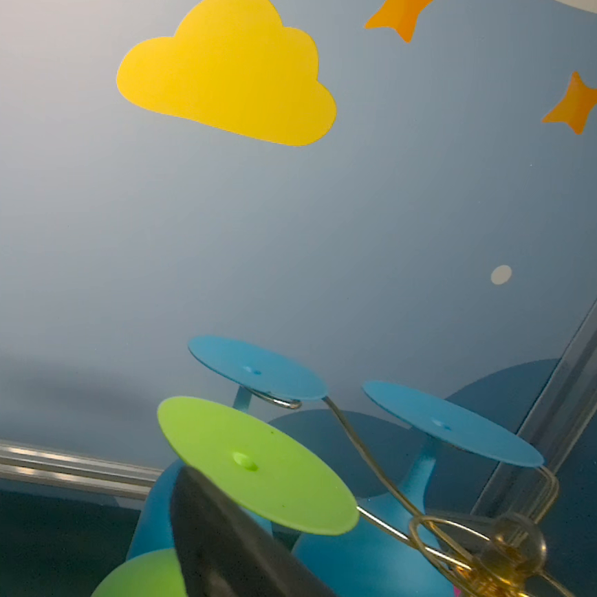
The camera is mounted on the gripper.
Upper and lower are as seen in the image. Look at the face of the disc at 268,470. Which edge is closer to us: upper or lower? lower
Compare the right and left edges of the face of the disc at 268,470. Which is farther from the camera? right
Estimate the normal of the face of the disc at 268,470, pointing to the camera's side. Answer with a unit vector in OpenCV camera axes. x=0.33, y=-0.92, z=-0.19
